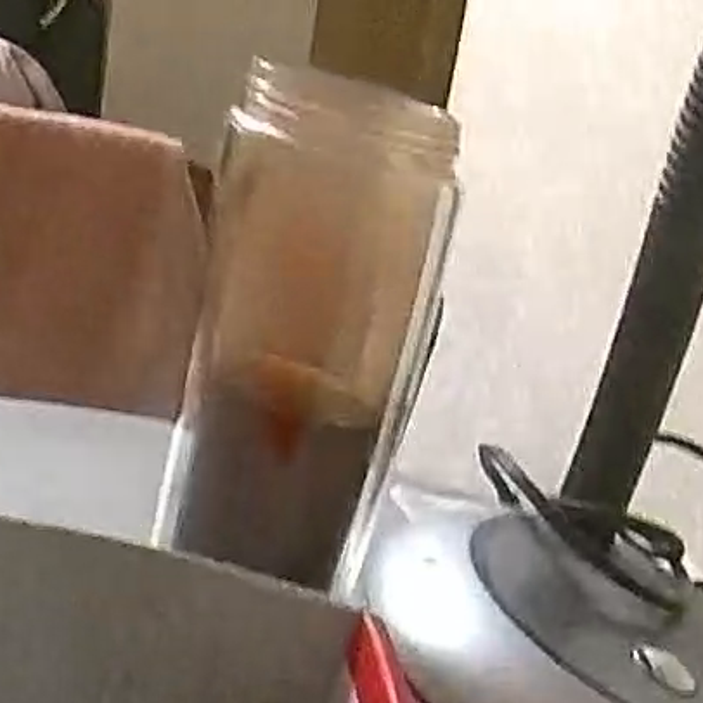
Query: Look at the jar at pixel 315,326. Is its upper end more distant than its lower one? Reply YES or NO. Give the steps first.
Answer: Ends: upper 365,83; lower 251,572
Axis, lower to upper (right, down, forward): [0.29, -0.91, -0.29]
Result: NO
